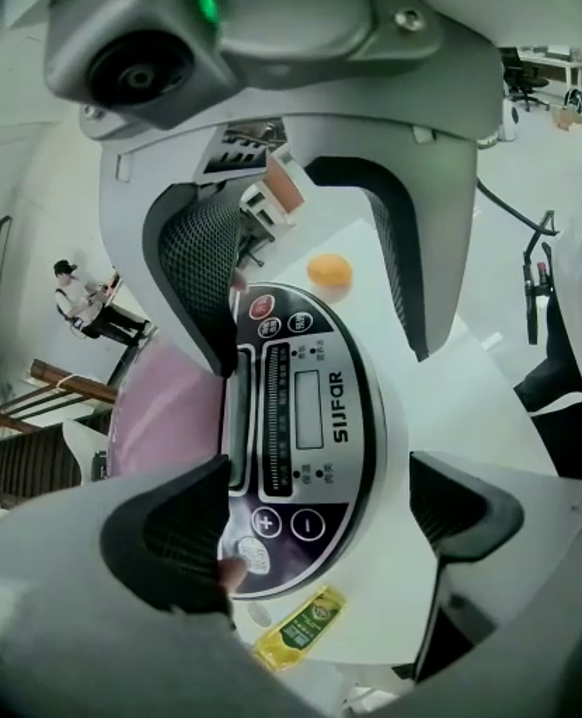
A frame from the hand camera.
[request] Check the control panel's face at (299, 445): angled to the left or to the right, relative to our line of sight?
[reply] Left
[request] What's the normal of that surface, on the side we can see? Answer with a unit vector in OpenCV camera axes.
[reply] (-0.29, -0.39, -0.88)
